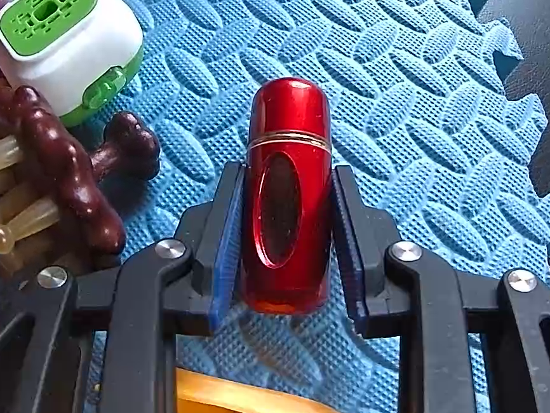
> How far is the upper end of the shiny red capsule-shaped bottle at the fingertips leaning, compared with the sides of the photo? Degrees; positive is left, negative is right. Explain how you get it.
Ends: upper (291, 77); lower (282, 313)
Result: -2
